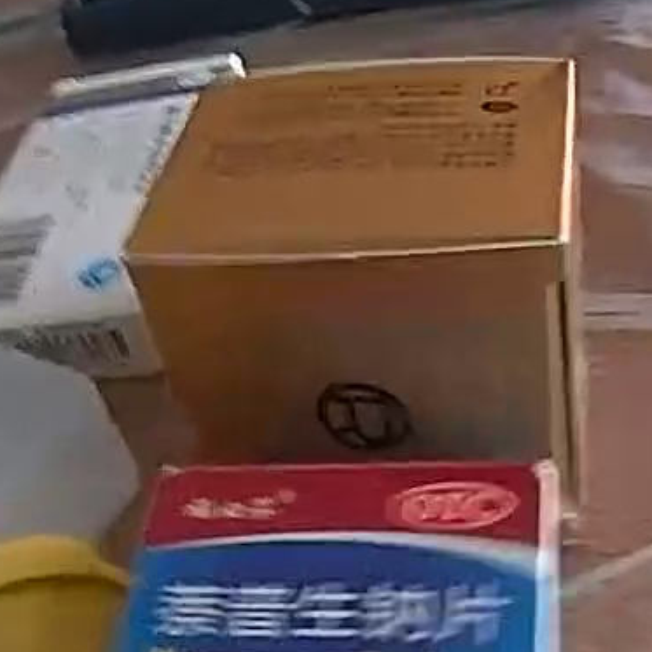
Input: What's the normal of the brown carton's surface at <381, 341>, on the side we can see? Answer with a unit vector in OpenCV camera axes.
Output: x=-0.13, y=0.64, z=-0.76
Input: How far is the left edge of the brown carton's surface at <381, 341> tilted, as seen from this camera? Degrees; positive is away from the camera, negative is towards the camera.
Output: 7
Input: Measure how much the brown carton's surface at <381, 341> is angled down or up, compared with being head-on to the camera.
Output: Down by 41 deg.
